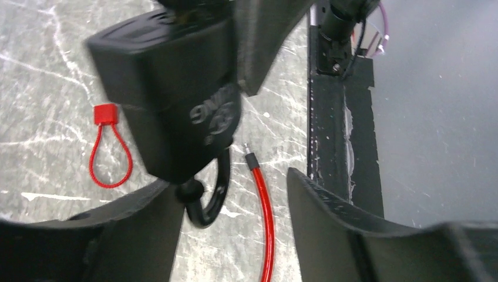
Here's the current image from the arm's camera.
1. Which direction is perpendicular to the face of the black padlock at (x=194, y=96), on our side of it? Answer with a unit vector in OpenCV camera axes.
(0.84, 0.36, -0.40)
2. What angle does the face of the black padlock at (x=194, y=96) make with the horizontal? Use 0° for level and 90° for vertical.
72 degrees
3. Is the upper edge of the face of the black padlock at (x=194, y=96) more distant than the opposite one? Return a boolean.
False
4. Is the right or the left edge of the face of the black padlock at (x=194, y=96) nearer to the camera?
The left edge
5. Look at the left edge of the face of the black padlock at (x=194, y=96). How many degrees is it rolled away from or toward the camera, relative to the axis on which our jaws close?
58 degrees toward the camera
